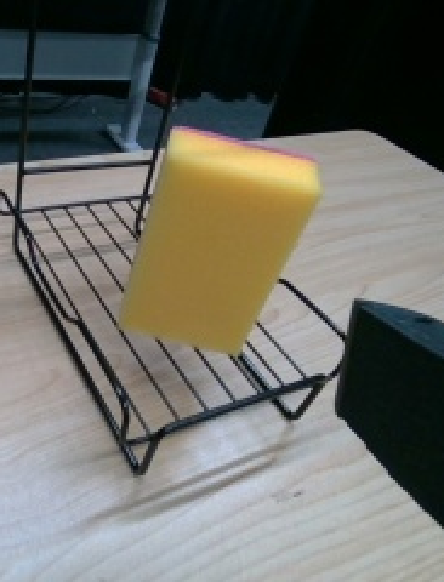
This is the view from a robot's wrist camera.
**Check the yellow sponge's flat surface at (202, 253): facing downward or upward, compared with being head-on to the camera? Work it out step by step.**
Normal (right, down, forward): x=0.05, y=0.63, z=-0.78
Result: down

